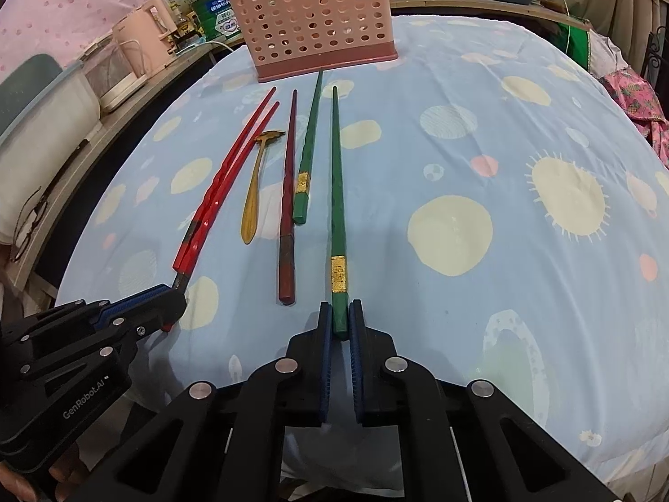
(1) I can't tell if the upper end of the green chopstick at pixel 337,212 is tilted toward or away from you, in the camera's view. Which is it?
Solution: away
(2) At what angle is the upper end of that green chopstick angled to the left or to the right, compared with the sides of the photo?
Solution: left by 1°
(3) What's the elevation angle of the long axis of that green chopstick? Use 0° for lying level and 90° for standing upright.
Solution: 1°
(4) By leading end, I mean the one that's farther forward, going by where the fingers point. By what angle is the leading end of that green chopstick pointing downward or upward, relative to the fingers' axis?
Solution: up by 40°
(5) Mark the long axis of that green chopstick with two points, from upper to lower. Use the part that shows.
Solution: 335,86 and 340,339
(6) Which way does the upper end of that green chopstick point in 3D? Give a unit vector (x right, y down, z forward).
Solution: [-0.01, -0.84, 0.55]
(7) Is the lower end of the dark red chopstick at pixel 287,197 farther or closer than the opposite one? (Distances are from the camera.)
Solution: closer
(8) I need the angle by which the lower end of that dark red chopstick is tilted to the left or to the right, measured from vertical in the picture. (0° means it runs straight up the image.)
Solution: left by 2°
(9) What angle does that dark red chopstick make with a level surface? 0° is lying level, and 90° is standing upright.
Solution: 1°
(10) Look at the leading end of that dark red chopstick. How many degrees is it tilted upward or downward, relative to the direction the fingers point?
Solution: up by 40°
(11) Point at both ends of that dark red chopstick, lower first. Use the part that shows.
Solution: 286,304 and 295,90
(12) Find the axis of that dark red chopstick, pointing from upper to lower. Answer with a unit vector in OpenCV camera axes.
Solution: [0.09, 0.83, -0.55]
